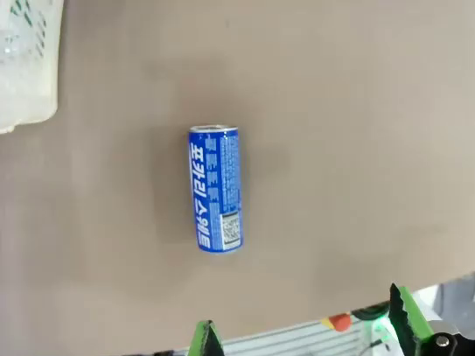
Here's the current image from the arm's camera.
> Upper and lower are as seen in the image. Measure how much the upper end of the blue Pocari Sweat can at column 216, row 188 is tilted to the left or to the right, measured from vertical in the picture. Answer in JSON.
{"direction": "left", "degrees": 3}
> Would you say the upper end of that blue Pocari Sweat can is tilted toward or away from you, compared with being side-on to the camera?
Toward
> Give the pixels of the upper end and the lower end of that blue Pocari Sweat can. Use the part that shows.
column 214, row 125 and column 220, row 252
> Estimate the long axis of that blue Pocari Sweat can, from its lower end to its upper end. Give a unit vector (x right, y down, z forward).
[-0.03, -0.97, -0.23]
